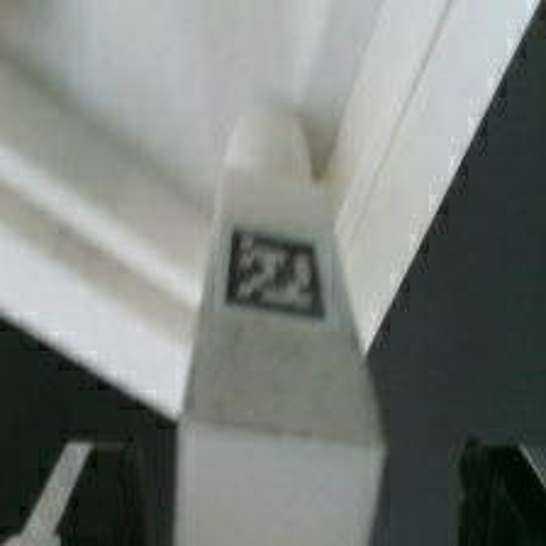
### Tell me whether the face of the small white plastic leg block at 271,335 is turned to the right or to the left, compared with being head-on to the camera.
Right.

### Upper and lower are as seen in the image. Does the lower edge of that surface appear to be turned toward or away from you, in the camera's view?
Toward.

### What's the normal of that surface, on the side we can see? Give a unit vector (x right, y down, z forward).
(0.13, -0.87, -0.48)

